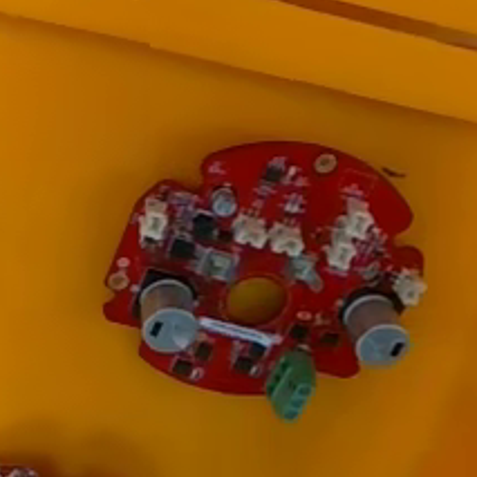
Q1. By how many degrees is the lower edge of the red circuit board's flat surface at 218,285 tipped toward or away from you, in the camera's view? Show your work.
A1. Normal (right, down, forward): [0.17, 0.55, -0.82]
Result: 37 degrees away from me

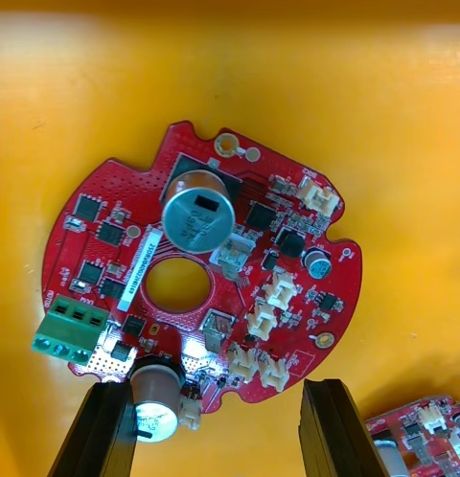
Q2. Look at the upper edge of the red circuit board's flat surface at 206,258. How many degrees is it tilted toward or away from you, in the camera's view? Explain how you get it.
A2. Normal (right, down, forward): [0.16, 0.44, -0.88]
Result: 29 degrees toward me

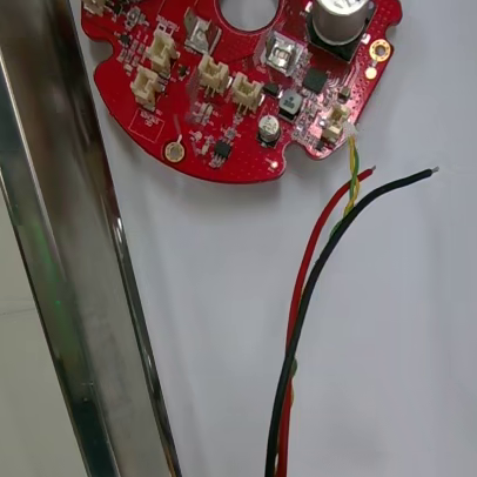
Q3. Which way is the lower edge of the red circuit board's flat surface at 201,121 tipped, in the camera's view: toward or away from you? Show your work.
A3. Normal (right, down, forward): [-0.09, -0.17, -0.98]
Result: toward me

